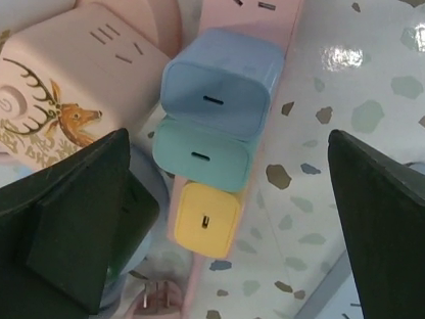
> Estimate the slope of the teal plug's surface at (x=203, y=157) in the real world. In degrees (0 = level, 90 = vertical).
1 deg
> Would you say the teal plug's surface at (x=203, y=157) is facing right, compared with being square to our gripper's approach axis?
no
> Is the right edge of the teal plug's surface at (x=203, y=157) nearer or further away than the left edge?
nearer
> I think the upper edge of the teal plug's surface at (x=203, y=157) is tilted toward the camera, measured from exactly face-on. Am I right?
yes
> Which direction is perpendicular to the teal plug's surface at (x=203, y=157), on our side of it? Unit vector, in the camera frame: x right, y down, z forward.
(-0.29, 0.55, -0.78)
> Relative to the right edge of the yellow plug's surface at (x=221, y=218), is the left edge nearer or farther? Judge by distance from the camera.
farther
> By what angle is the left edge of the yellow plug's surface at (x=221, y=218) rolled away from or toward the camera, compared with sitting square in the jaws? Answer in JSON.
{"direction": "away", "degrees": 14}
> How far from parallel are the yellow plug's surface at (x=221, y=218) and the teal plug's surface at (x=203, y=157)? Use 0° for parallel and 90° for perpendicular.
0 deg
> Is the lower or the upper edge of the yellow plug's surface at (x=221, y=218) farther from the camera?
lower
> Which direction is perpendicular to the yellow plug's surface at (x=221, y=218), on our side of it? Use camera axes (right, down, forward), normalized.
(-0.29, 0.55, -0.78)
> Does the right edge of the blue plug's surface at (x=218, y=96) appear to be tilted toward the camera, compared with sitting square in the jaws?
yes
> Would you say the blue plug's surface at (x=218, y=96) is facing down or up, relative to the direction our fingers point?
up
